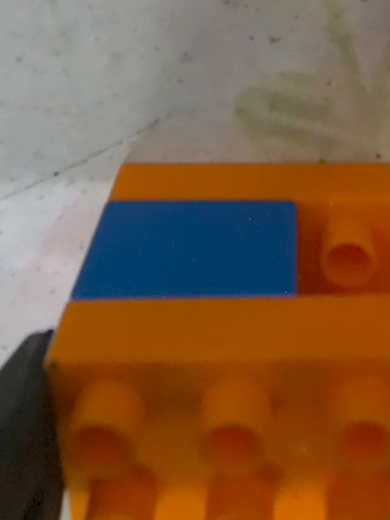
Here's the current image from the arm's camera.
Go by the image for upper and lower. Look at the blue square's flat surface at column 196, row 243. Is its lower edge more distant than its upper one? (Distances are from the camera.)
nope
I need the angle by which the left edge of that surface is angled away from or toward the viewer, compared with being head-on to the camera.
away from the viewer by 6 deg
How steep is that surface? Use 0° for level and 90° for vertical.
89 deg
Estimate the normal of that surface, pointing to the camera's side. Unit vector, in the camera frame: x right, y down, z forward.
[-0.07, -0.76, -0.65]
